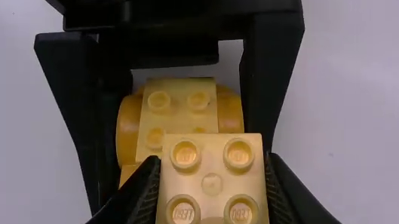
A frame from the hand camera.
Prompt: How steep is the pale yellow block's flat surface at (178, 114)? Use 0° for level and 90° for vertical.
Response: 5°

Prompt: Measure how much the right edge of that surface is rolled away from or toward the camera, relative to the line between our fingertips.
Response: 3° away

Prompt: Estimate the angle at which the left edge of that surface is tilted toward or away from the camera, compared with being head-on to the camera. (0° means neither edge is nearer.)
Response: 4° away

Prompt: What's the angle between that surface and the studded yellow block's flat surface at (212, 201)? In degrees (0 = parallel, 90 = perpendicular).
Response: 6°

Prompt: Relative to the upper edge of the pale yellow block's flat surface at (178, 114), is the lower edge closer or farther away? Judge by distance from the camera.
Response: Closer

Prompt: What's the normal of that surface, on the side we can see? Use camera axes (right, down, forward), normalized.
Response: (0.00, -0.44, -0.90)

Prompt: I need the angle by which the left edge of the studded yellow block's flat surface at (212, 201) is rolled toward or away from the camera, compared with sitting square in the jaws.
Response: 1° away

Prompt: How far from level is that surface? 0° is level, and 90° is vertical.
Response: 10°

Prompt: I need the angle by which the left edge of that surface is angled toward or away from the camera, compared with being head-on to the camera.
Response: 2° away

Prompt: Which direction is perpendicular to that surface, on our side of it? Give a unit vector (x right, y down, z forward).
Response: (-0.07, -0.37, -0.93)

